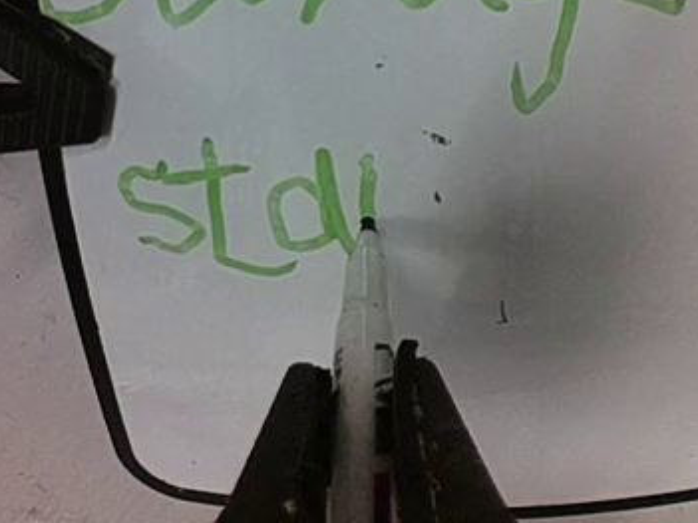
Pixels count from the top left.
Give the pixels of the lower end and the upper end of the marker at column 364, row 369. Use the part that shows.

column 362, row 522 and column 365, row 217

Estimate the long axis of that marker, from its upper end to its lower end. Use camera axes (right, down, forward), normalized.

(-0.02, 0.44, -0.90)

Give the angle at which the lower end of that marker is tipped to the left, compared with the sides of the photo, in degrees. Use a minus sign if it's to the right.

0

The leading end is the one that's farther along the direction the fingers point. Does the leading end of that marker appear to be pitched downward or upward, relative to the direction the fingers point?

Downward

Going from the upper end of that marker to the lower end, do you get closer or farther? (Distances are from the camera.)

Closer

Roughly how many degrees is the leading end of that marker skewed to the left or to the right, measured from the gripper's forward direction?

1° to the right

